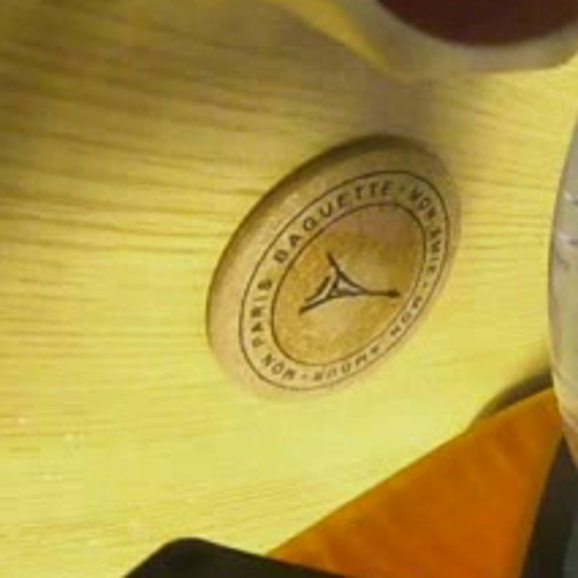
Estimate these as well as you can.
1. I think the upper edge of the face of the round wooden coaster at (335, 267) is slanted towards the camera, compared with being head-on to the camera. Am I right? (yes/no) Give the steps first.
Normal (right, down, forward): x=0.63, y=0.51, z=-0.59
Result: Yes
